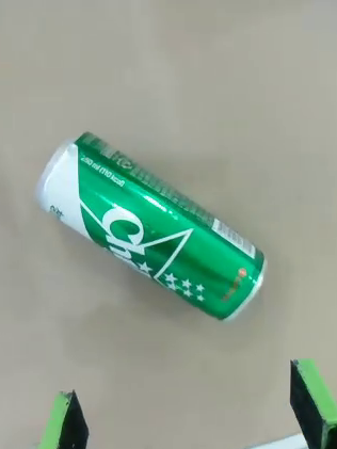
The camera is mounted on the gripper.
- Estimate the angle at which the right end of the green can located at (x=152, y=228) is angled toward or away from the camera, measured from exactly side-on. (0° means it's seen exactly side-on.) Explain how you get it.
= Ends: right (x=253, y=297); left (x=50, y=160)
Axis, left to right (right, down, forward): (0.82, 0.56, 0.10)
Result: away by 4°
